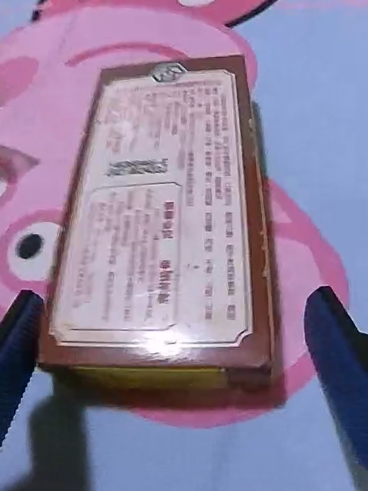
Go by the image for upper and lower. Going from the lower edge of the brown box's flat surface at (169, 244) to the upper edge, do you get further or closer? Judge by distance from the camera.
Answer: Further
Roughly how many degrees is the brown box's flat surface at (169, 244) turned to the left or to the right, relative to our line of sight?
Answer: To the left by 11 degrees
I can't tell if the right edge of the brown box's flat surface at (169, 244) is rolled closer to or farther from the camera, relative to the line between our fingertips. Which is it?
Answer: Closer to the camera
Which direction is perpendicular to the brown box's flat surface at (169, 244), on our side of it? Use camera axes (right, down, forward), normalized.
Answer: x=-0.14, y=-0.51, z=-0.85
